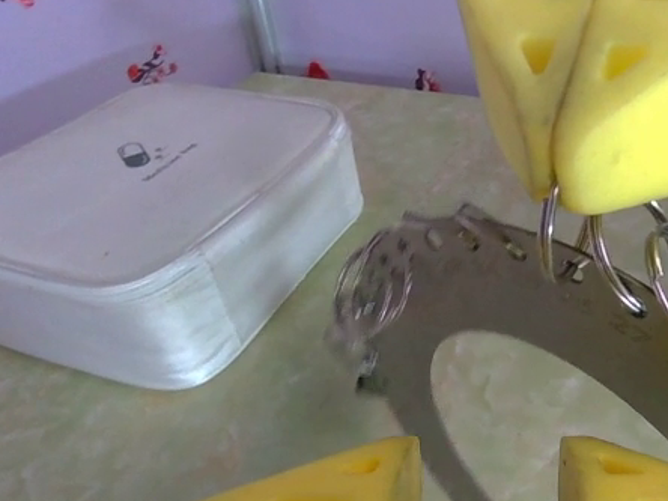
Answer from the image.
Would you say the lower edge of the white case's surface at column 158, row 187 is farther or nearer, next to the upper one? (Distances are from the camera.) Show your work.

Normal (right, down, forward): x=-0.15, y=-0.77, z=-0.61
Result: Nearer

